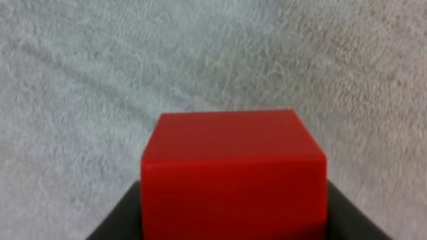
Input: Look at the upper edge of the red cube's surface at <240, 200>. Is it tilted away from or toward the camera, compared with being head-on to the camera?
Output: toward the camera
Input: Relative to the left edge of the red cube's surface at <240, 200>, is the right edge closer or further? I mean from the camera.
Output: further
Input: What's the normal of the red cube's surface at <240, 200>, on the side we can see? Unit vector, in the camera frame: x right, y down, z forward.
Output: x=0.10, y=0.09, z=-0.99
